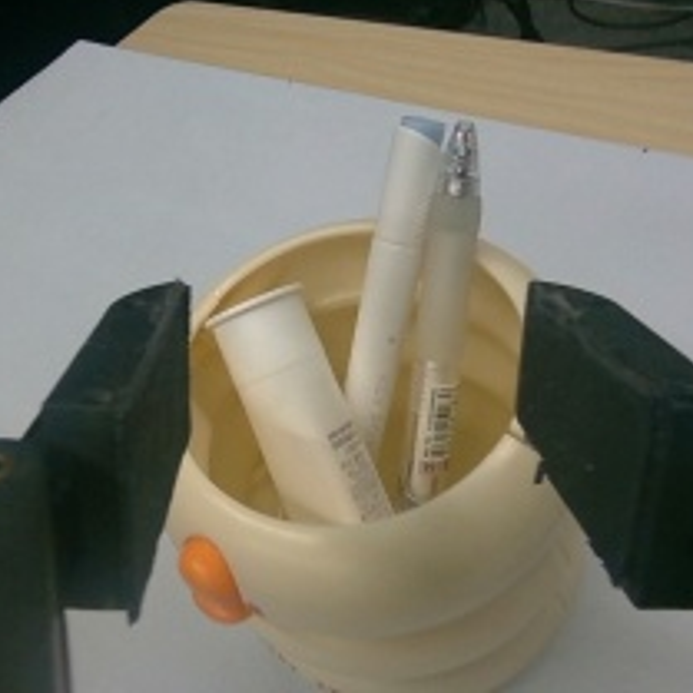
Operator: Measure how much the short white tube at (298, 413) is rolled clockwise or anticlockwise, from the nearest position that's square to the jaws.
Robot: anticlockwise by 24°
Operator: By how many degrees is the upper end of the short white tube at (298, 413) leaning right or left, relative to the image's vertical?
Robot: left by 22°
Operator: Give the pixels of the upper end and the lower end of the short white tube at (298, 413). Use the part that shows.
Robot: (251, 299) and (346, 534)
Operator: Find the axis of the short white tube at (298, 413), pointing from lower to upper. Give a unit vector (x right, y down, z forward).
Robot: x=-0.38, y=-0.92, z=0.02
